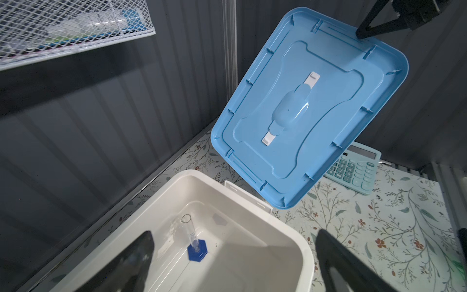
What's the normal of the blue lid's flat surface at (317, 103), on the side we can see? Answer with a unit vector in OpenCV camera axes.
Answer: [-0.40, -0.05, -0.92]
